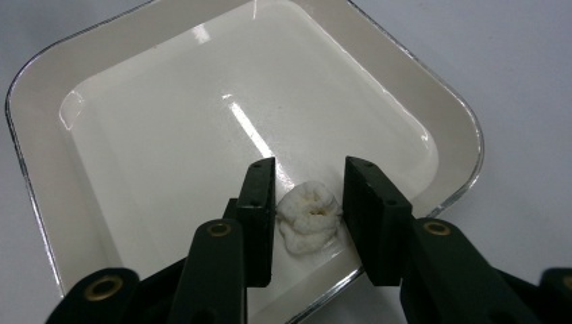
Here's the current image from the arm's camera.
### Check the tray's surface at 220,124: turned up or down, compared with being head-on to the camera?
Up.

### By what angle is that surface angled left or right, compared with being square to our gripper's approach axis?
4° left.

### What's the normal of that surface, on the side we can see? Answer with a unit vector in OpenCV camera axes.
x=-0.04, y=-0.43, z=-0.90

